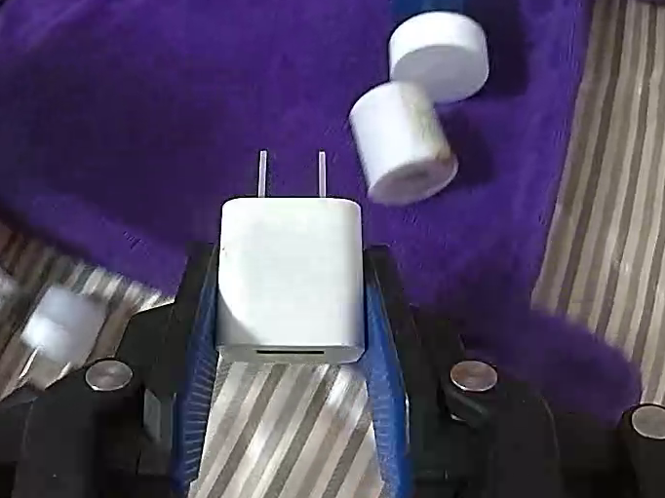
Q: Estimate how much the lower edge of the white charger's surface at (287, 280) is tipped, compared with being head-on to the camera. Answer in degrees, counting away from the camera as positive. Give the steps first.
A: Normal (right, down, forward): [0.04, -0.27, -0.96]
Result: -13
